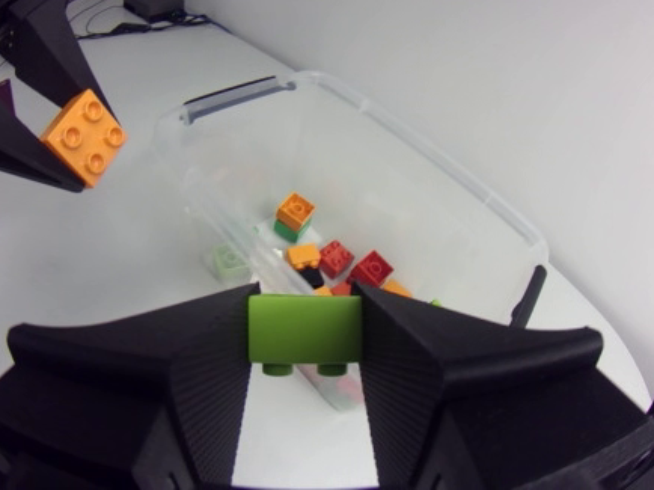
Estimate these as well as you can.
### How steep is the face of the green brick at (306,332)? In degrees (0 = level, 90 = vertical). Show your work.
Normal (right, down, forward): (0.06, -0.08, -1.00)
Up: (0.23, -0.57, -0.79)
Result: 32°

